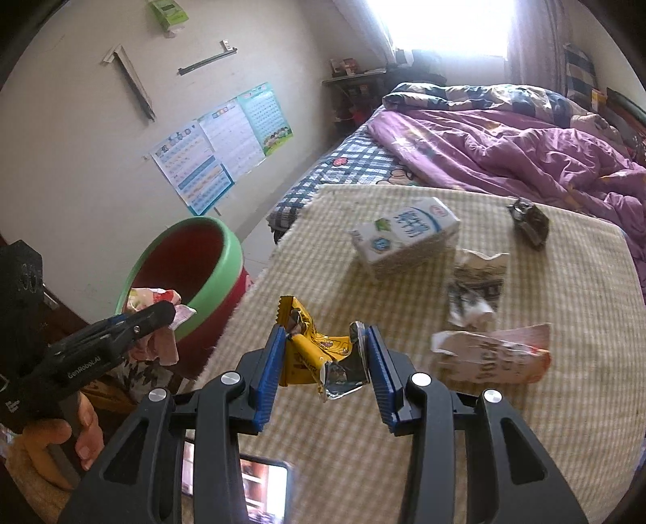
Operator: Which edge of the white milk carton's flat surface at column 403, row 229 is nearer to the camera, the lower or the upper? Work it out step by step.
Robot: Normal (right, down, forward): (-0.30, -0.60, -0.74)
Result: Lower
